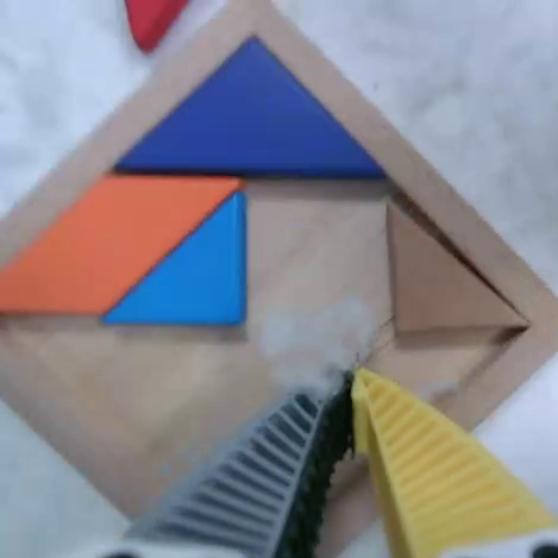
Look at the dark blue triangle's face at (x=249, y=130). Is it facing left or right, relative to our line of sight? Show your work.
Normal (right, down, forward): x=-0.18, y=0.01, z=-0.98
Result: Left
